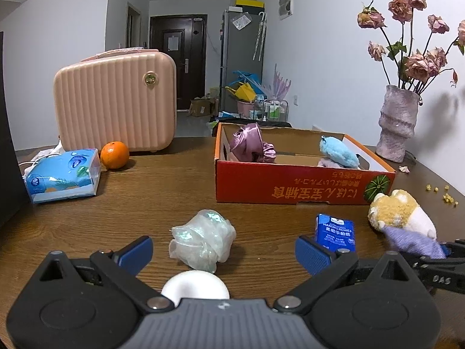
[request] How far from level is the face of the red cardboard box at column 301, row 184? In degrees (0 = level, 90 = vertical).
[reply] 87°
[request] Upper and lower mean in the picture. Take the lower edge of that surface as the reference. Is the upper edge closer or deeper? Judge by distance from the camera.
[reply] closer
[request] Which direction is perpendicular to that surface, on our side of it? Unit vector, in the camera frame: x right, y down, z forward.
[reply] (0.02, 0.50, -0.87)
